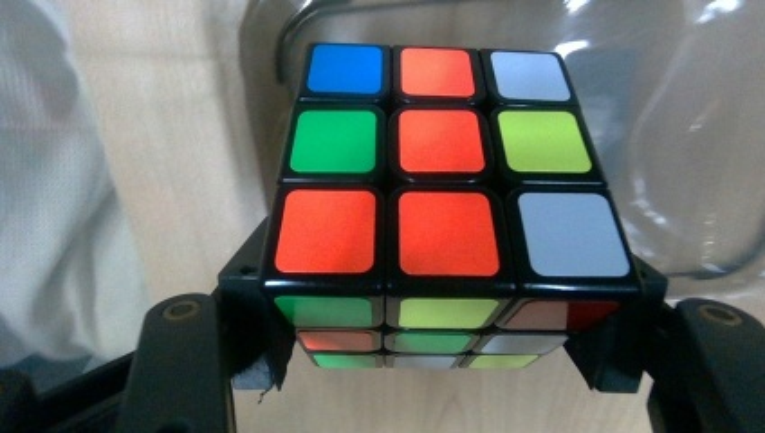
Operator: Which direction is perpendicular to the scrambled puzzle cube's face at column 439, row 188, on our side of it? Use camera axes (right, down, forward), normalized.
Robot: x=0.02, y=-0.48, z=-0.88
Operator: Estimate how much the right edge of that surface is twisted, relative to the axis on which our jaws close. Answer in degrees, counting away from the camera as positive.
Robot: 0
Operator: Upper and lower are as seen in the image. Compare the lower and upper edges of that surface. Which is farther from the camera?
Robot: Upper
